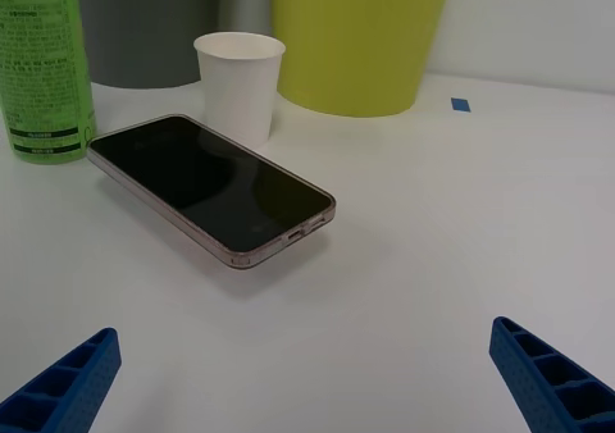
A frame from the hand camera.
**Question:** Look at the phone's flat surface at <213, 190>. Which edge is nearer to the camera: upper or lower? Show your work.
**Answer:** Normal (right, down, forward): [0.07, -0.82, -0.57]
Result: the lower edge

